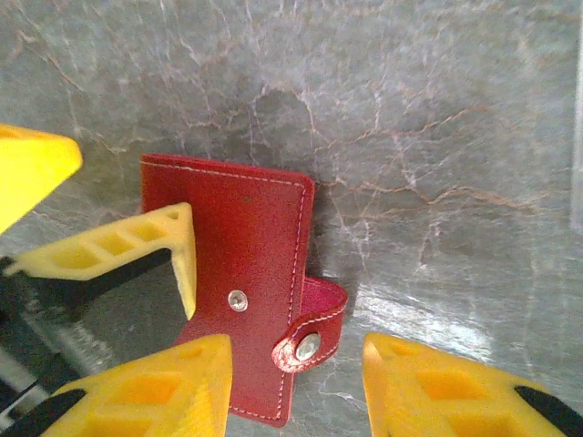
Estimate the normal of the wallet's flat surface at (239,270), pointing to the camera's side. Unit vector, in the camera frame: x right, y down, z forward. [-0.37, 0.19, -0.91]
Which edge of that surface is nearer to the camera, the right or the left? the right edge
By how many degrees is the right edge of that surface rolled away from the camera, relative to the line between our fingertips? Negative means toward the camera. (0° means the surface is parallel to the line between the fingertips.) -21
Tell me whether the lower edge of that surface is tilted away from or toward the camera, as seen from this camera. away from the camera
